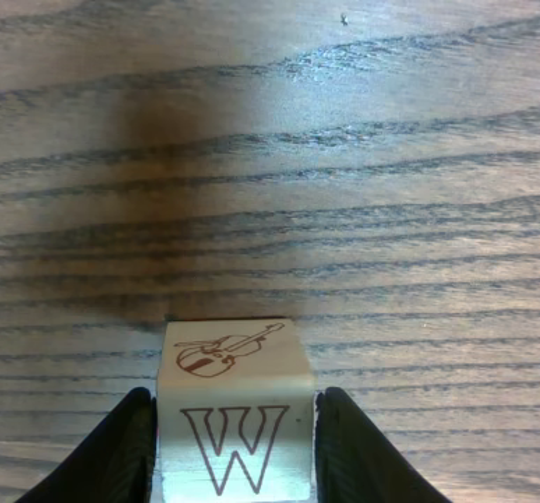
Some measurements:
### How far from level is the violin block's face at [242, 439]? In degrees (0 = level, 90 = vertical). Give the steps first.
Normal (right, down, forward): [0.13, 0.15, -0.98]
Up: [0.12, 0.24, -0.96]
Result: 5°.

